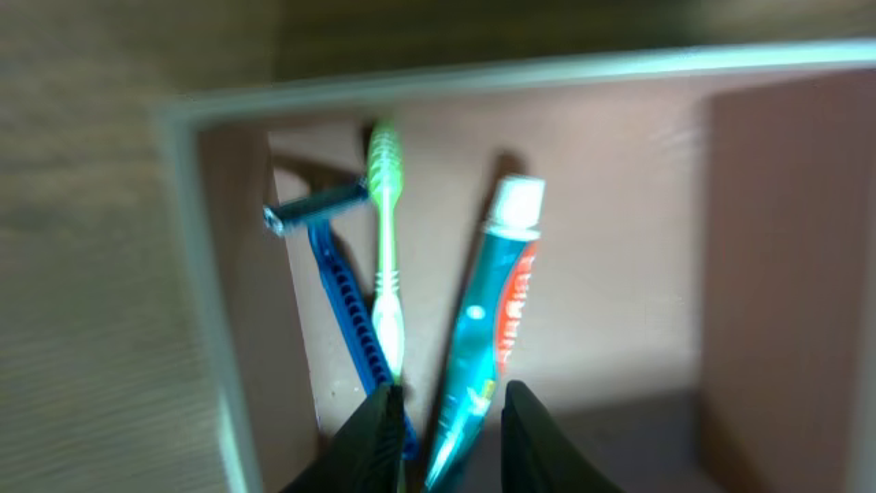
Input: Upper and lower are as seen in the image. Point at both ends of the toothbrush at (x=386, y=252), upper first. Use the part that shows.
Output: (x=382, y=121) and (x=390, y=383)
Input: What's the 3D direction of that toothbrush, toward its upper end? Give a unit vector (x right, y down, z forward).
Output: [0.00, -0.95, -0.31]
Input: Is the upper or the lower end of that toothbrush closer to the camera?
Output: the upper end
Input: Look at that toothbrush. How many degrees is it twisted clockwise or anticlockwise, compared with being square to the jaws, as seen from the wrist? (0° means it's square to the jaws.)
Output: 0°
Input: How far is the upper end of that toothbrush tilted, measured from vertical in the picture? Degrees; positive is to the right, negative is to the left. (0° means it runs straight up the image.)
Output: -2
